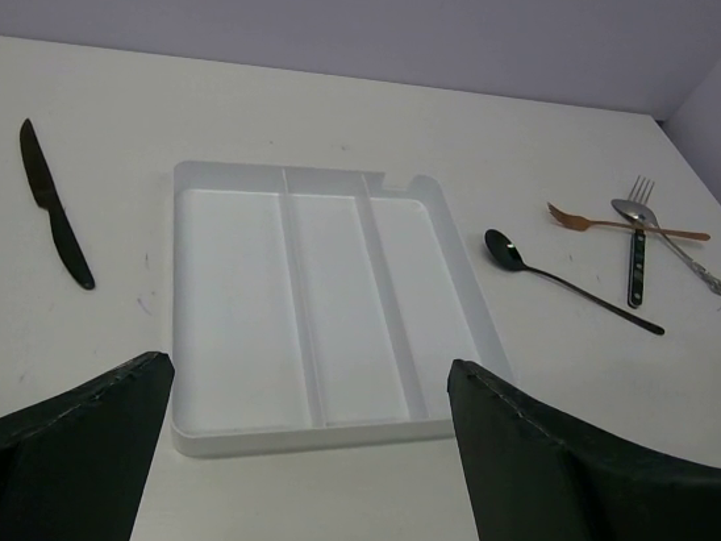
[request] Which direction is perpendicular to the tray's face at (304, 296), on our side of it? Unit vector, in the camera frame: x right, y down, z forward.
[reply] (0.27, -0.61, -0.75)
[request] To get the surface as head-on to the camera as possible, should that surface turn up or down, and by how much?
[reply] turn it 35 degrees down
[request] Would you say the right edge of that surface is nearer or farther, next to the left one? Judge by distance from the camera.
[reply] farther
